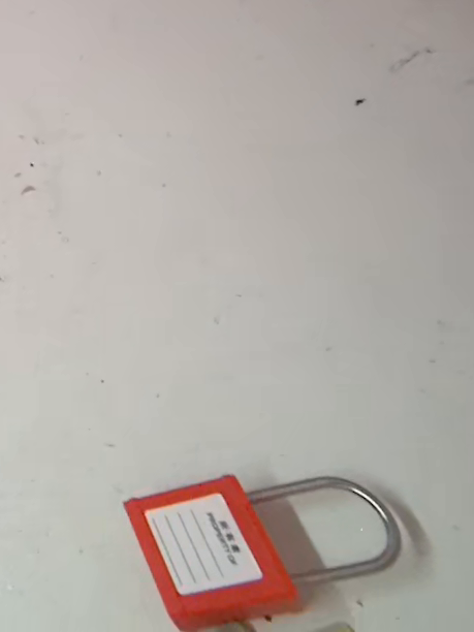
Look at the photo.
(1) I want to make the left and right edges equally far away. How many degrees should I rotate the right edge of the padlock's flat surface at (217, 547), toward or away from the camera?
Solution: turn it 6 deg away from the camera
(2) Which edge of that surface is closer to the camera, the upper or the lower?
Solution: lower
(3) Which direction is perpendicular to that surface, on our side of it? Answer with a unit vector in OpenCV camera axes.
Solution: x=-0.09, y=-0.45, z=-0.89
